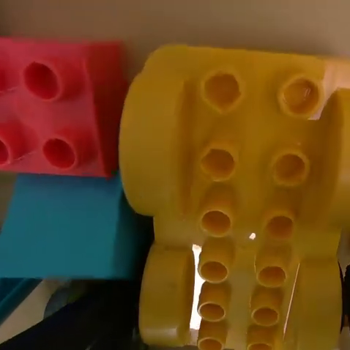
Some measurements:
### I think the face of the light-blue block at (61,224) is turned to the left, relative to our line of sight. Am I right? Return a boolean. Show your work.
Normal (right, down, forward): (-0.22, -0.16, -0.96)
Result: True

